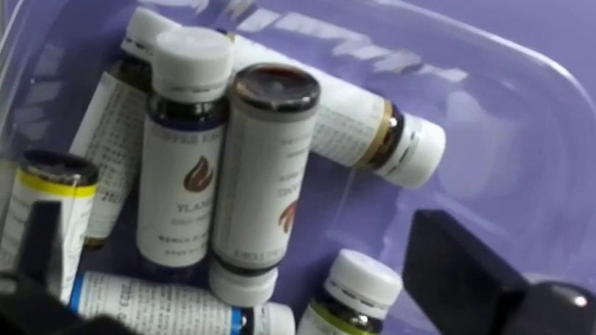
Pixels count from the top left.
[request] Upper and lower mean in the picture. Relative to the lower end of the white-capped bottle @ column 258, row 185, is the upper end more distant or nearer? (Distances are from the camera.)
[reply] nearer
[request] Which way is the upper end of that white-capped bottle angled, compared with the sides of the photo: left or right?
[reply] right
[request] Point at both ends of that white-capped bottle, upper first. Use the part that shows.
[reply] column 280, row 65 and column 237, row 305
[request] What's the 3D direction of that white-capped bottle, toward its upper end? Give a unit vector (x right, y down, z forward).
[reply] [0.17, -0.83, -0.54]
